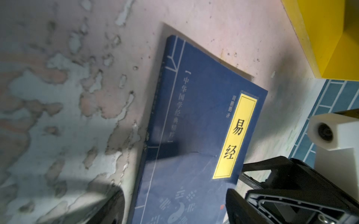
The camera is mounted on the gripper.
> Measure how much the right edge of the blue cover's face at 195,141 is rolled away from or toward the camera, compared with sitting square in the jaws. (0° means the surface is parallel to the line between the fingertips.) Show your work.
Normal (right, down, forward): x=0.50, y=0.23, z=-0.84
Line between the fingertips: x=1.00, y=0.00, z=0.05
Result: 27 degrees away.
